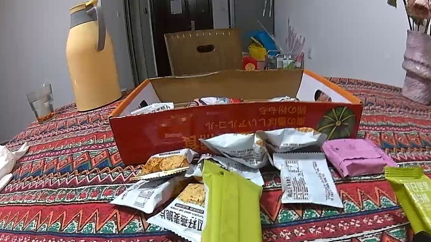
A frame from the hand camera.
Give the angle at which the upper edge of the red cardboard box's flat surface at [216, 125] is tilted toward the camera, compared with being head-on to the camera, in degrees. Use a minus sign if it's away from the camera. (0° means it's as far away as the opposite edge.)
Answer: 27
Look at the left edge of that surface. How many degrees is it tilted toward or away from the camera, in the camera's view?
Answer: 3 deg toward the camera.
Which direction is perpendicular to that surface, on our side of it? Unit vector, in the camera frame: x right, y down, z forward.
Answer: (0.04, 0.43, -0.90)
